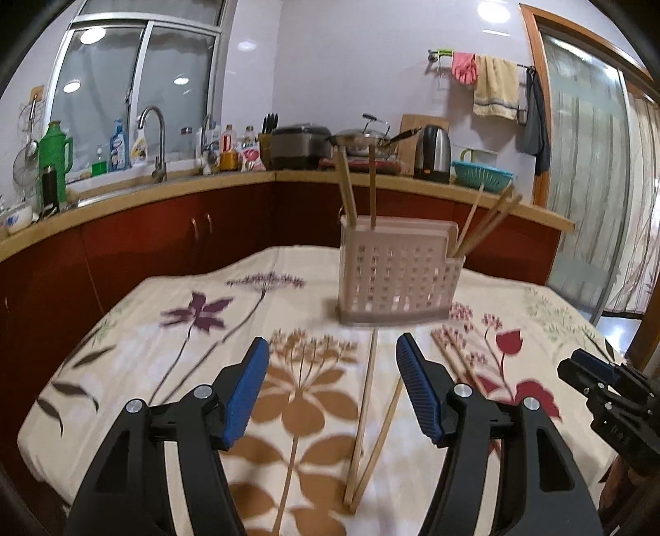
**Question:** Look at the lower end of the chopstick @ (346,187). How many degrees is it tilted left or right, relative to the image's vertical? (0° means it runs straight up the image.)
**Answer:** 11° right.

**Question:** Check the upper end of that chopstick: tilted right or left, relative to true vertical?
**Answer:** Left.

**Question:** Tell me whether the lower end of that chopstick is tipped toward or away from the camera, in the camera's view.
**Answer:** Away.

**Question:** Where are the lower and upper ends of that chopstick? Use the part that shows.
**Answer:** (353,227) and (337,146)

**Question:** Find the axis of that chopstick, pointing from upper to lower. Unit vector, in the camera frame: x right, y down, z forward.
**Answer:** (0.20, 0.69, 0.69)

